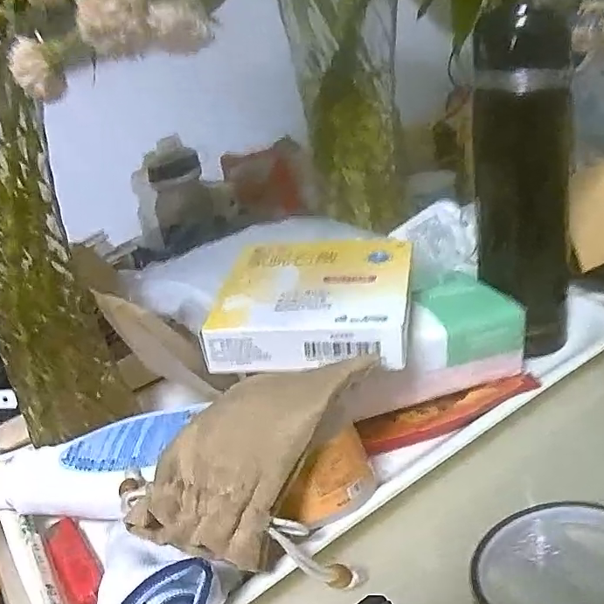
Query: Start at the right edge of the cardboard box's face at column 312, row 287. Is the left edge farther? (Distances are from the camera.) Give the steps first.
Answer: Normal (right, down, forward): x=-0.11, y=-0.84, z=-0.52
Result: yes
